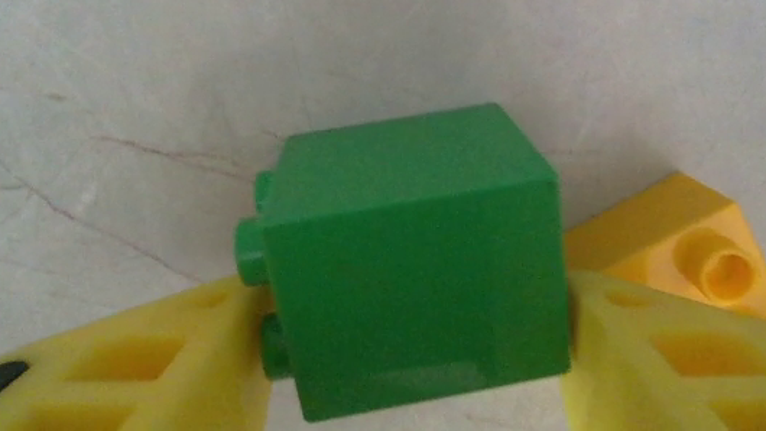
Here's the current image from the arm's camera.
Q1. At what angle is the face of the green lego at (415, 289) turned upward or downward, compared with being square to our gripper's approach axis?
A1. upward by 14°

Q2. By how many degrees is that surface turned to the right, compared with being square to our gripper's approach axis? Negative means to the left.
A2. 5

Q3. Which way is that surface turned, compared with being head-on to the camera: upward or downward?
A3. downward

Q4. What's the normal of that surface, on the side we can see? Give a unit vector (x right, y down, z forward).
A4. [0.04, 0.42, -0.91]

